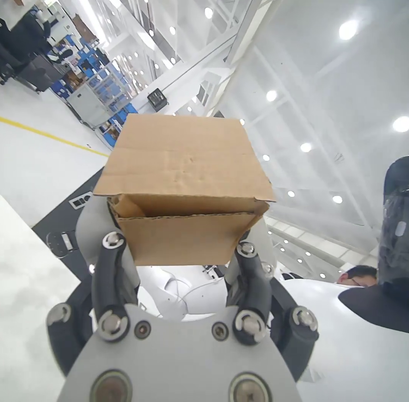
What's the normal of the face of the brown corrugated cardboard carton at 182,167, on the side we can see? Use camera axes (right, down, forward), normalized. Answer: [0.13, -0.61, -0.78]
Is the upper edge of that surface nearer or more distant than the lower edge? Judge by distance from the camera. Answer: more distant
